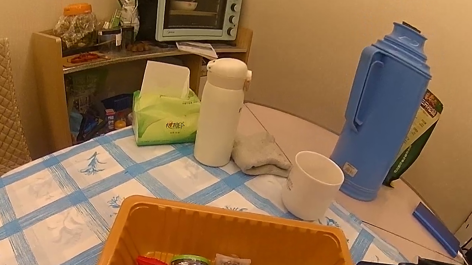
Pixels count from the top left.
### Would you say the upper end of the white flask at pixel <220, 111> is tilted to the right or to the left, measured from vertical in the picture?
Right.

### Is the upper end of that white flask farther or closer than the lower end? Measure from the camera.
Closer.

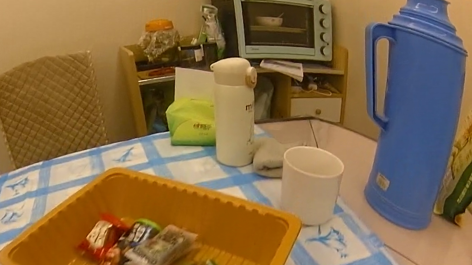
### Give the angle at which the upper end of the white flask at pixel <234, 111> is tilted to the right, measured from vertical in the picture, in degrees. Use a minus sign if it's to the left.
0

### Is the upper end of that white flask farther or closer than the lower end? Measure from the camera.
Closer.

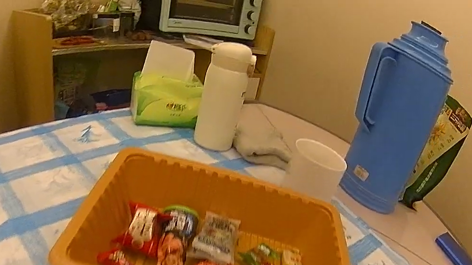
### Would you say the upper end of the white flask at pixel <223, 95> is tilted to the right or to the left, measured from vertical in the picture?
Right.

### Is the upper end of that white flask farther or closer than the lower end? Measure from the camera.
Closer.

